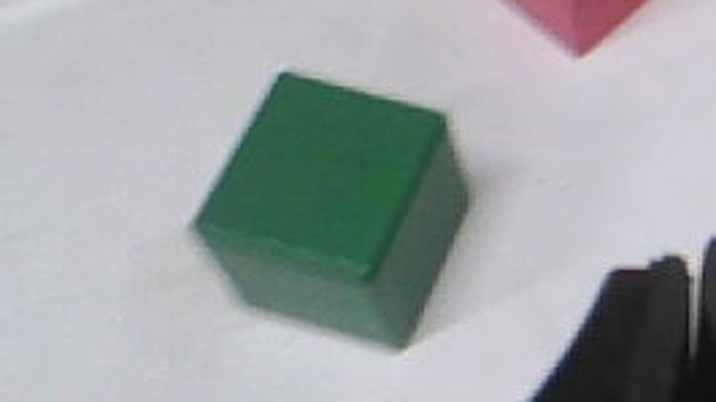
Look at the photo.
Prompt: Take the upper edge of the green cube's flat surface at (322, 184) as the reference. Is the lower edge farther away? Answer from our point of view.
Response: Nope

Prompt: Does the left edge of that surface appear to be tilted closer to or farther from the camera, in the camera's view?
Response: Farther

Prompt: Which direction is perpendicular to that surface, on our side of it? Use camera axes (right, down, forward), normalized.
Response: x=-0.23, y=-0.39, z=-0.89

